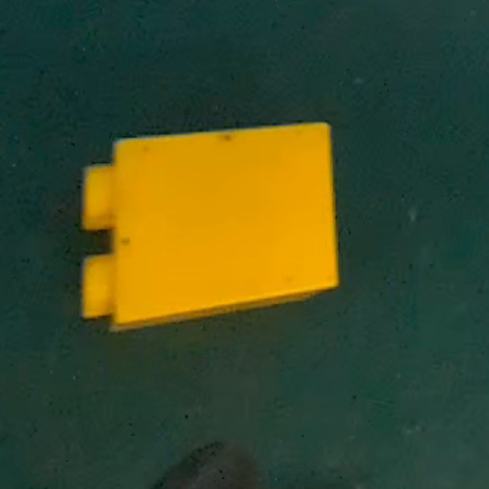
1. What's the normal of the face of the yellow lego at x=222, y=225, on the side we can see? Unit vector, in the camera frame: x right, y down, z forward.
(0.14, -0.12, -0.98)
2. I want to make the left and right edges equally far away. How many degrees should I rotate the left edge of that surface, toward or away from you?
Turn it away from me by 7 degrees
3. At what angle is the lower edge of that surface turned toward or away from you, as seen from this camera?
Toward by 8 degrees
